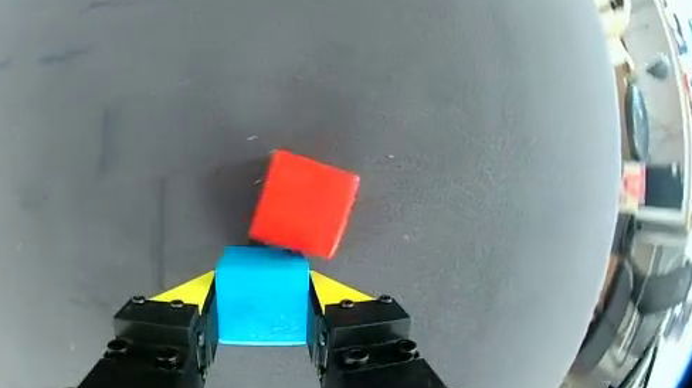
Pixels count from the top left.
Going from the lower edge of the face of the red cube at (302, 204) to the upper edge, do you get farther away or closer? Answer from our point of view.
closer
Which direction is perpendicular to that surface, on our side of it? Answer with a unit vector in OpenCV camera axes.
(0.25, 0.11, -0.96)
